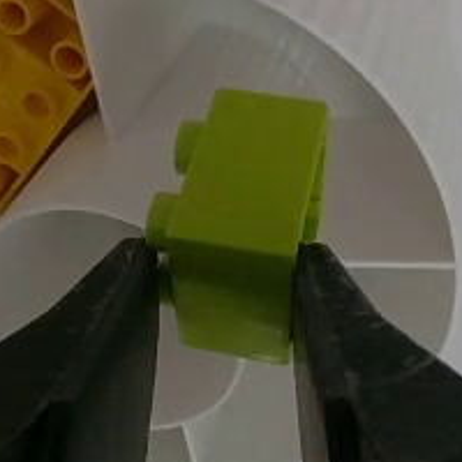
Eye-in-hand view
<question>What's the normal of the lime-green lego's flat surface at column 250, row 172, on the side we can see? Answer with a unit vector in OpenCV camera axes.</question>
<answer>x=0.03, y=-0.50, z=-0.86</answer>
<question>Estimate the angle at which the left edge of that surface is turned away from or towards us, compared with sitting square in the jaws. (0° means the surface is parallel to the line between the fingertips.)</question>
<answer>3° towards us</answer>
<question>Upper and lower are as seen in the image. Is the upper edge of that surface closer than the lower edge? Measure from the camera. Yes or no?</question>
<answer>no</answer>
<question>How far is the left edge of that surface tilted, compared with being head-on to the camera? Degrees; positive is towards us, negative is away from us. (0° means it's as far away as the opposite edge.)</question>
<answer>3</answer>
